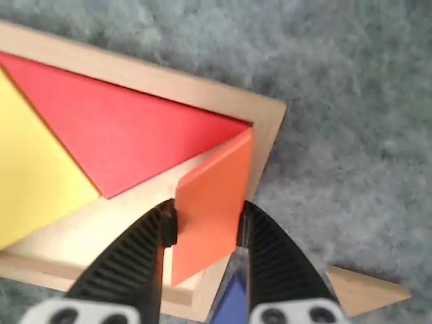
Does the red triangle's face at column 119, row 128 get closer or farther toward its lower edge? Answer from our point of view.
Farther.
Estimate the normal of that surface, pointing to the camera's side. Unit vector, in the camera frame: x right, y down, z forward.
(-0.05, 0.42, -0.91)
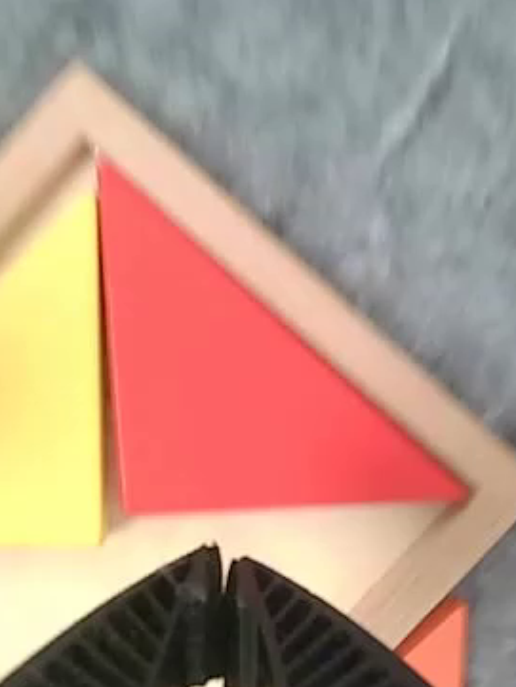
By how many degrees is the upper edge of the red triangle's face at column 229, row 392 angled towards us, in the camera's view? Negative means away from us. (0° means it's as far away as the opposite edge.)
7
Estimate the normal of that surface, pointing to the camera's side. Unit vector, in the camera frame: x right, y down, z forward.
(0.02, 0.06, -1.00)
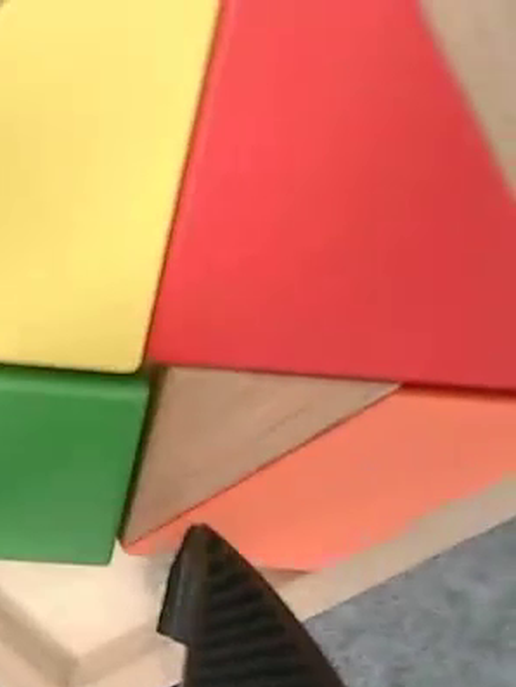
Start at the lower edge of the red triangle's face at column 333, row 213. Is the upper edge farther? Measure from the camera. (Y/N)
N
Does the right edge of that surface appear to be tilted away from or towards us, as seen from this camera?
Away from us.
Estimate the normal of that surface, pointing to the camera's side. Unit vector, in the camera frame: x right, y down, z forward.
(0.26, 0.45, -0.85)
